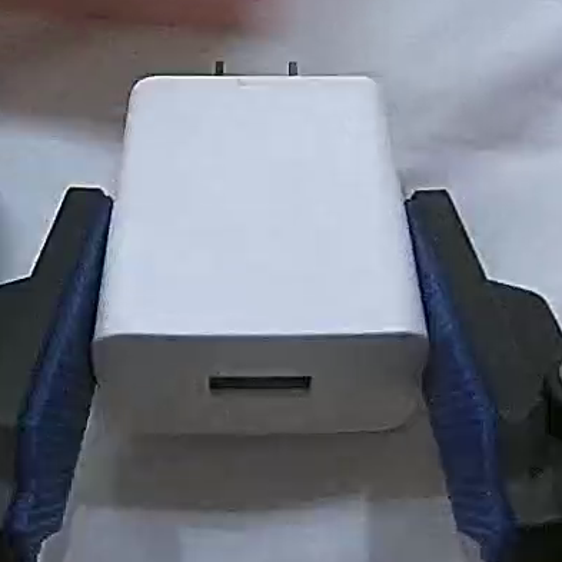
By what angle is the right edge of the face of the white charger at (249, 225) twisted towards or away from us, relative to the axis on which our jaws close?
towards by 3 degrees
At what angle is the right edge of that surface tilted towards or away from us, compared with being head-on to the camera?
towards by 3 degrees
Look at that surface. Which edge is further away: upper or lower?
upper
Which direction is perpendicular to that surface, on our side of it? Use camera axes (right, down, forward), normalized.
[-0.02, -0.62, -0.79]
